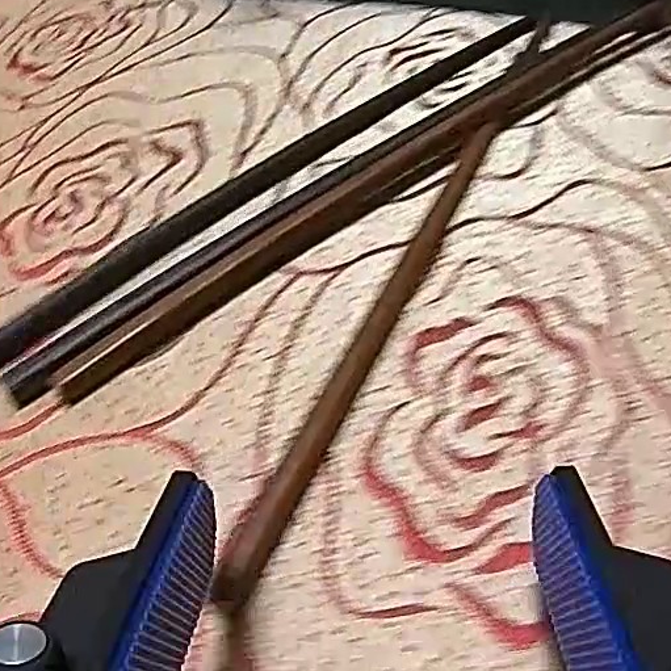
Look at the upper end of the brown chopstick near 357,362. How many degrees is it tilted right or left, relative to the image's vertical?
right by 30°

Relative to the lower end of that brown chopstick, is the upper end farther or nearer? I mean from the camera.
farther

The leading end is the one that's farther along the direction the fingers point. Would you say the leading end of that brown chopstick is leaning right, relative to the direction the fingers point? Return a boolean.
true

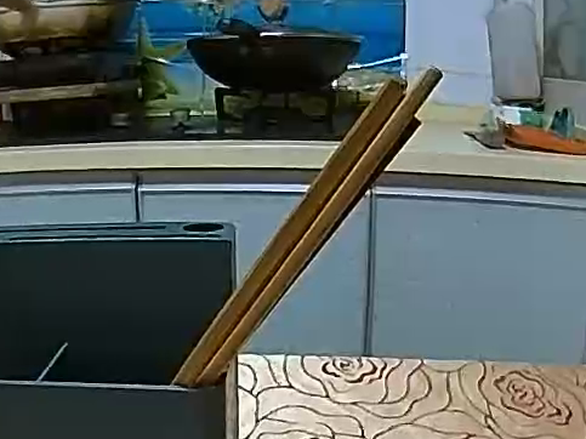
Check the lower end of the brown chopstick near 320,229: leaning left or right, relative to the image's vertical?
left

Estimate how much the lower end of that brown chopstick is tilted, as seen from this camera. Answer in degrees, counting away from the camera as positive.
12

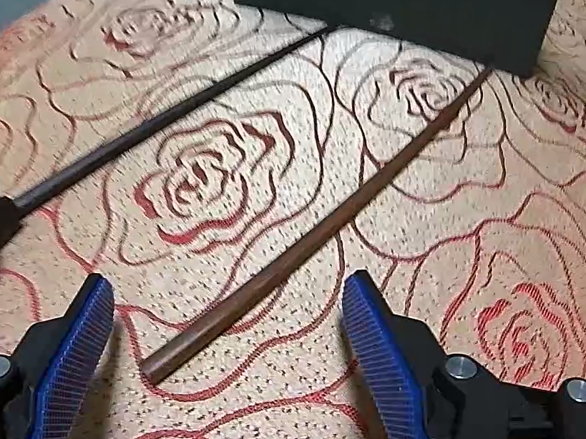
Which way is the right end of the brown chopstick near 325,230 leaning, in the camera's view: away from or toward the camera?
away from the camera

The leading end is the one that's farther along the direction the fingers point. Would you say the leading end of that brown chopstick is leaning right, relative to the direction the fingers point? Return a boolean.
true

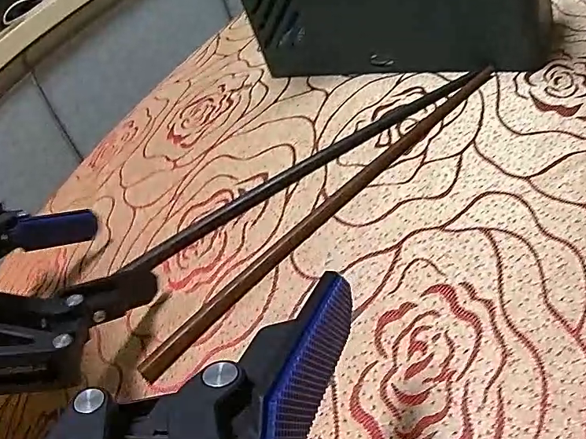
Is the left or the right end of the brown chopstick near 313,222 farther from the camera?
the right end

